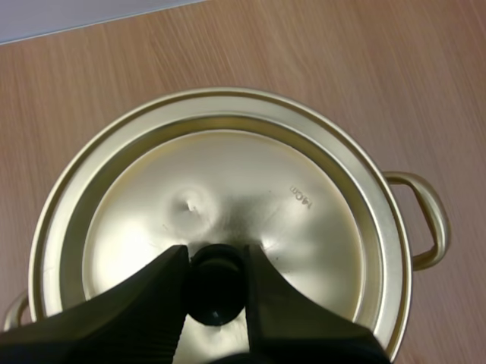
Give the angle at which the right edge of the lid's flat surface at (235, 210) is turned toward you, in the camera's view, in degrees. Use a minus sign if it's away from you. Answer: 2
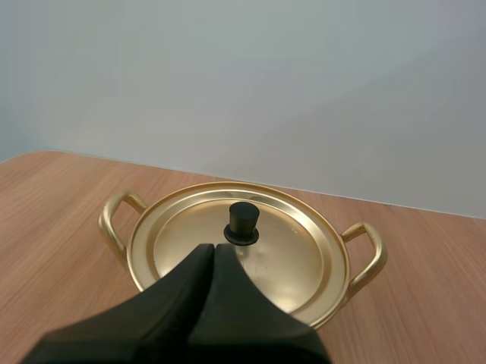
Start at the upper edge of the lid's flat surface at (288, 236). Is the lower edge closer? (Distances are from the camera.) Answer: Yep.
